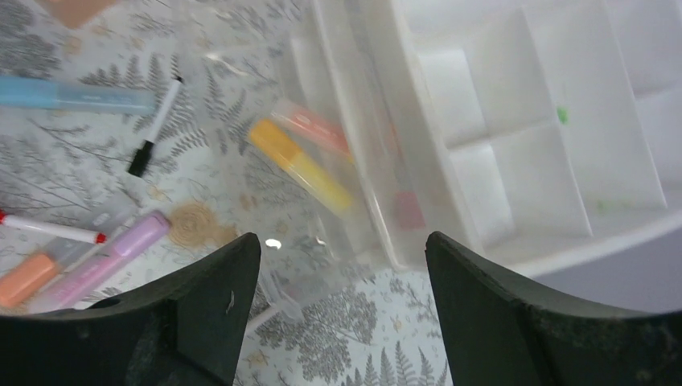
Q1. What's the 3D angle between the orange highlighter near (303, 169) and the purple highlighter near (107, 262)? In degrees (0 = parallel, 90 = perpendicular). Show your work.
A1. Ends: right (349, 212); left (255, 124)
Axis, left to right (right, down, forward): (0.70, 0.67, 0.25)
Other ends: right (165, 217); left (35, 316)
Other axis, left to right: (0.73, -0.63, 0.26)
Result: 81°

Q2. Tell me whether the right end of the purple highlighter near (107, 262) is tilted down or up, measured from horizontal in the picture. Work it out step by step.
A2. Ends: right (165, 217); left (35, 316)
Result: Up

